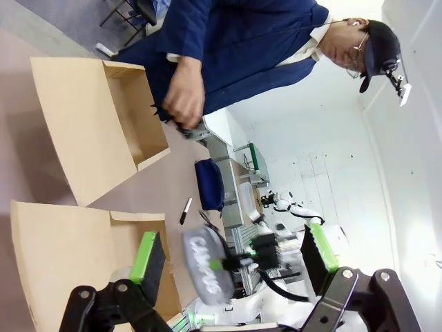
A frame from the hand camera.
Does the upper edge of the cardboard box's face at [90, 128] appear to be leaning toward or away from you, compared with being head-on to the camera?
away from me
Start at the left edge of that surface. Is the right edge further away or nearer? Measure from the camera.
further away
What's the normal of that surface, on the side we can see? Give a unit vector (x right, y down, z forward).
[0.93, -0.24, -0.26]
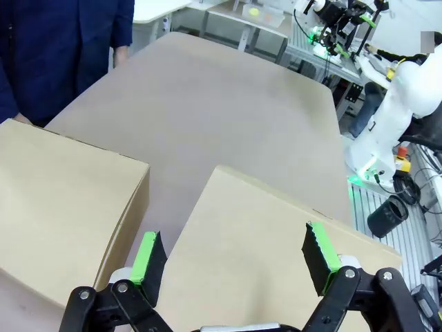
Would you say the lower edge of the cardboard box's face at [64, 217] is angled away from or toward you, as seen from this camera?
toward me
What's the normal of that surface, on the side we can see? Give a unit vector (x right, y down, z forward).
[0.17, -0.68, -0.71]
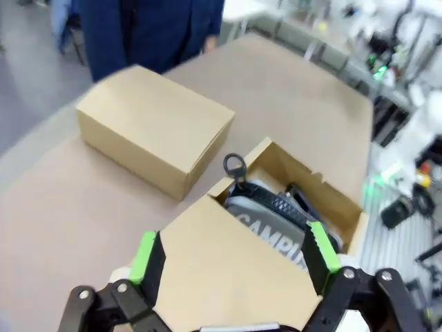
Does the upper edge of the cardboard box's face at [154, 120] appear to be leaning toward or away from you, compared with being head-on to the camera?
away from me
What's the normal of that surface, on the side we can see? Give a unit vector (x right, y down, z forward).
[0.22, -0.58, -0.78]
